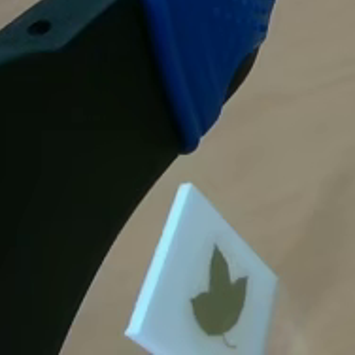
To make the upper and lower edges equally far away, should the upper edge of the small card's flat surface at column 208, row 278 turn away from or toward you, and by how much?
turn it 3 degrees toward me

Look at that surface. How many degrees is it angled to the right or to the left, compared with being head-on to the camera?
57 degrees right

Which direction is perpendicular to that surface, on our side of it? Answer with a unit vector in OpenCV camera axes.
(0.81, -0.06, -0.58)

